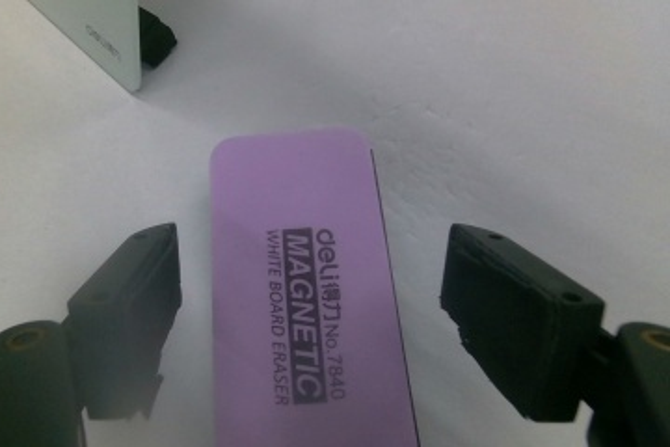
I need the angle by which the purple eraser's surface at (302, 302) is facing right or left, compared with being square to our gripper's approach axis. 5 degrees left
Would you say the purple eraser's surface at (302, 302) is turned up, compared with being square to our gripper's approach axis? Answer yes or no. Yes
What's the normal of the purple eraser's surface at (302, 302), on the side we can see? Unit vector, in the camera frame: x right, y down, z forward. [0.08, -0.32, -0.94]
